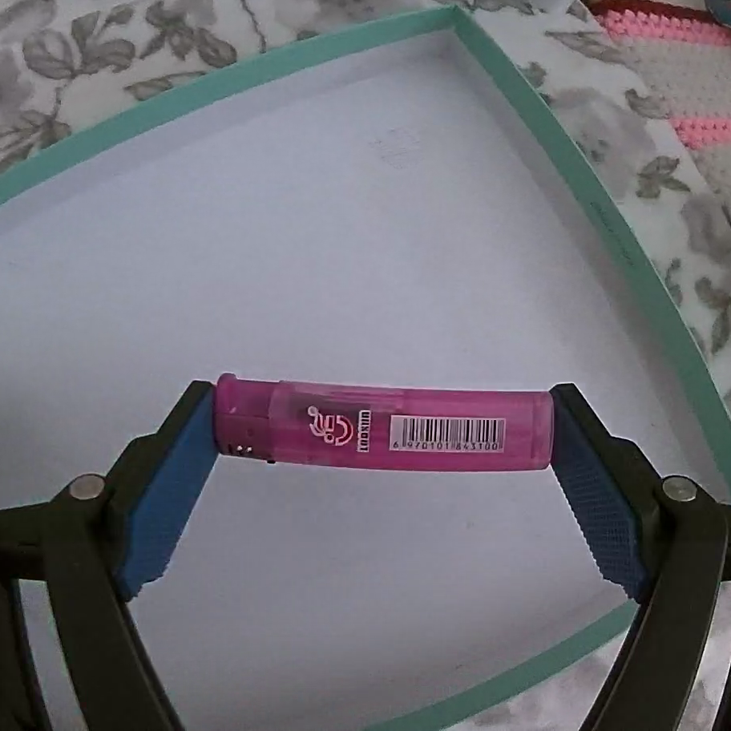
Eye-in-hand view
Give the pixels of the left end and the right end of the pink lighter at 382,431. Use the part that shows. 211,417 and 553,431
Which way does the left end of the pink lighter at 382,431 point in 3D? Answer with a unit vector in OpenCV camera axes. [-0.99, -0.03, 0.14]
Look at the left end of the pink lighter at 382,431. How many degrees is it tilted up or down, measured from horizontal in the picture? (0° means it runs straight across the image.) 2 deg up
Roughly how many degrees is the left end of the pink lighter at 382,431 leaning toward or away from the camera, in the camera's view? 7 deg away from the camera
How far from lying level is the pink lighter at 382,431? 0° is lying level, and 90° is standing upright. 8 deg
